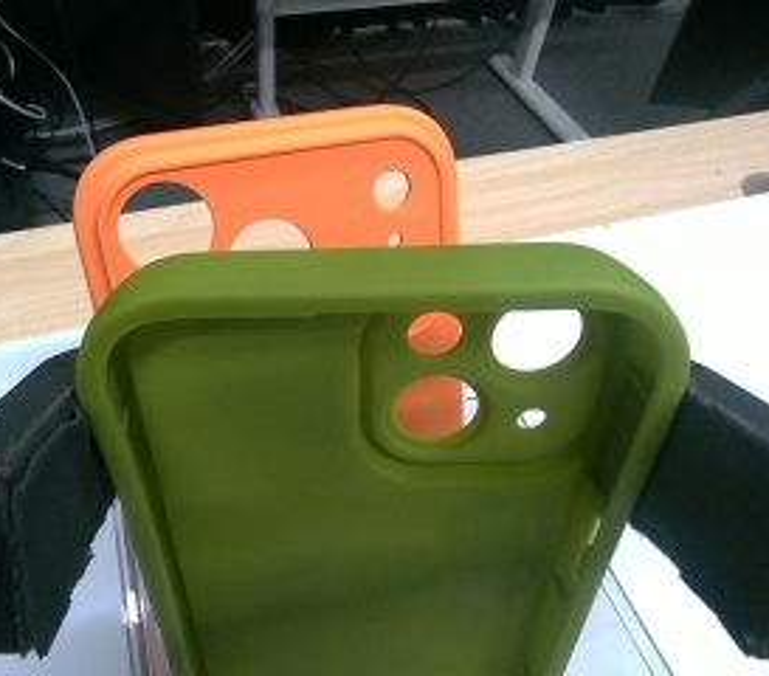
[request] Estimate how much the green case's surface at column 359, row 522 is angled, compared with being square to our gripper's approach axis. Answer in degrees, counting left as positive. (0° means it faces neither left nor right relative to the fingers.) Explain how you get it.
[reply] Normal (right, down, forward): [0.14, 0.50, -0.85]
Fingers: [-0.12, -0.30, 0.95]
Result: -2
